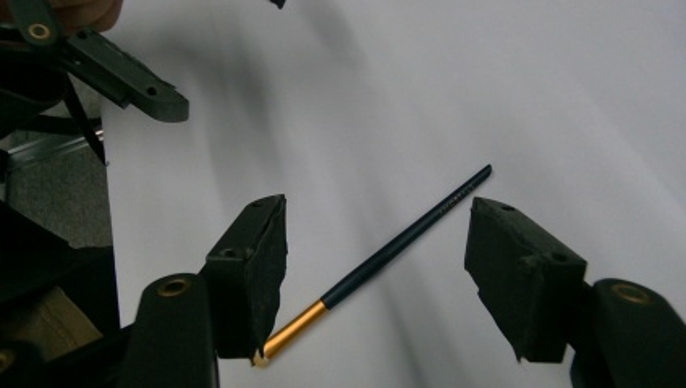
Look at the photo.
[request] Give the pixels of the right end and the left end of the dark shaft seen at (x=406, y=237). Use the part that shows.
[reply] (x=491, y=167) and (x=324, y=304)
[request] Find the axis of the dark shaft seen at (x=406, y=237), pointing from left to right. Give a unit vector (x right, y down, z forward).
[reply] [0.78, -0.60, 0.15]
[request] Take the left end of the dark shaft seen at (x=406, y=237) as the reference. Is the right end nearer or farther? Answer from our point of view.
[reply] farther
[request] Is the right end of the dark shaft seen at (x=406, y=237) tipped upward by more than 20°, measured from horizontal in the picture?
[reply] yes
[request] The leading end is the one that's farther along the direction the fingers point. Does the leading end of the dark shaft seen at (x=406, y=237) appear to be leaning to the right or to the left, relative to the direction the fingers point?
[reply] to the right
